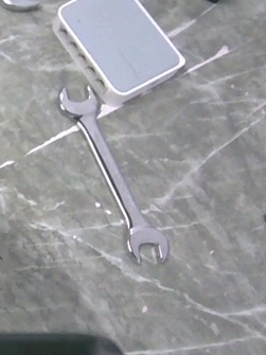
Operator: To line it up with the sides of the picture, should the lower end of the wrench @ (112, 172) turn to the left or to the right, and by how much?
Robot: Turn it 25° left
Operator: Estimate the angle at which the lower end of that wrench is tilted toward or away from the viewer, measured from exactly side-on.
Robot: 10° toward
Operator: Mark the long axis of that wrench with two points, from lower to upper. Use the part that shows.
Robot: (154, 264) and (72, 84)
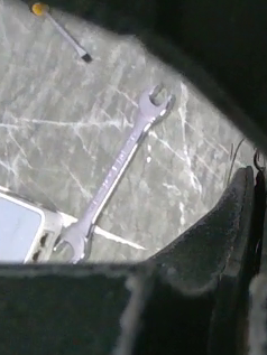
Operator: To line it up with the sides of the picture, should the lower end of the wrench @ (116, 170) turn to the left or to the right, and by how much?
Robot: Turn it 30° right
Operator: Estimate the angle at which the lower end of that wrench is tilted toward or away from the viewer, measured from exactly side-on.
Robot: 4° away
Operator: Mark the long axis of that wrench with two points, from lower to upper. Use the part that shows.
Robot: (65, 260) and (163, 88)
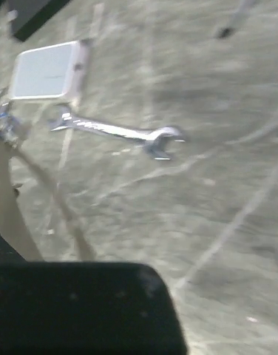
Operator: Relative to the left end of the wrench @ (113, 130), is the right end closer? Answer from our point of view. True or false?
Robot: True
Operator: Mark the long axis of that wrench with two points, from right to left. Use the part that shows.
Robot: (184, 147) and (50, 115)
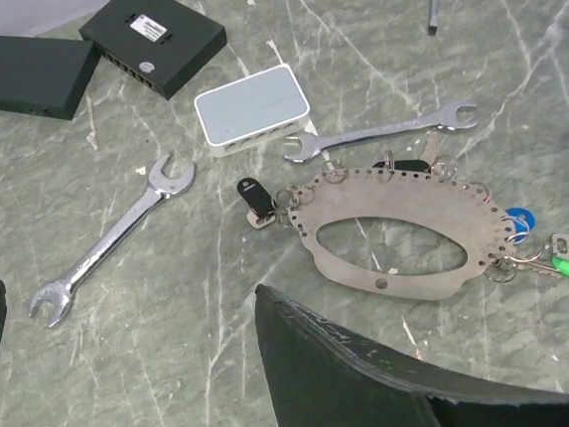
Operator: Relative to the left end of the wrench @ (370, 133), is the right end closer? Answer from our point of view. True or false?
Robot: False
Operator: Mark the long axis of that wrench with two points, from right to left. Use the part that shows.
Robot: (476, 110) and (282, 151)
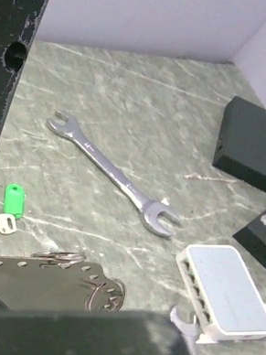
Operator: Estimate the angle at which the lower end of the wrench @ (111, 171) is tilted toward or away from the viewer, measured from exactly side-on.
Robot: 14° toward
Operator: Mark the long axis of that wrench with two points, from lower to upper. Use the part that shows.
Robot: (173, 234) and (54, 113)
